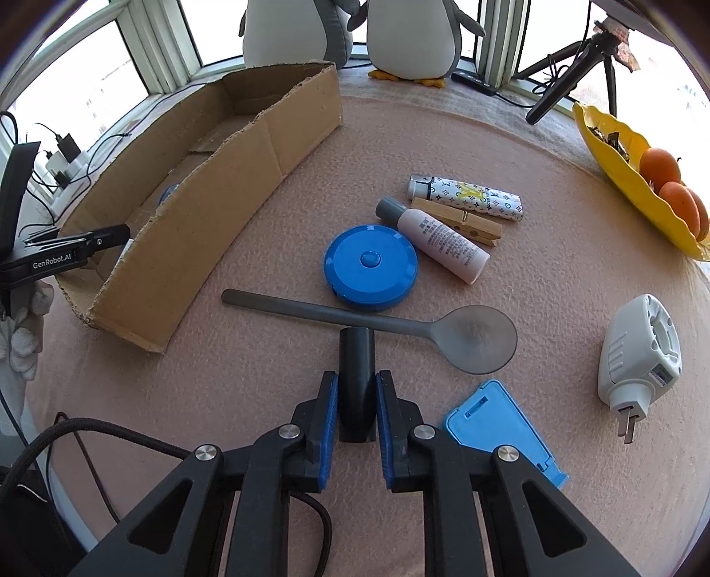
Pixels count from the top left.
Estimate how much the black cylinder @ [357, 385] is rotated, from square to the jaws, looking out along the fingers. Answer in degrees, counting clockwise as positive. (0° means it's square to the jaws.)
-2
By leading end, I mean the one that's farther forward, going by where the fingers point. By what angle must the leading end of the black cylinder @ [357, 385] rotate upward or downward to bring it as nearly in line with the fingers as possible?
turn it downward by 56°
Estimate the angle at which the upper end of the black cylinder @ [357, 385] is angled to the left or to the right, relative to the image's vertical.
to the left by 2°
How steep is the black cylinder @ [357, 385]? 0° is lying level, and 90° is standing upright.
3°
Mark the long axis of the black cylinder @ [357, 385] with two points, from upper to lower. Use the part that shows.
[355, 327] and [359, 442]
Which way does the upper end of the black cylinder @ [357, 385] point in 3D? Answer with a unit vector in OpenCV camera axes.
[-0.03, -0.91, 0.40]
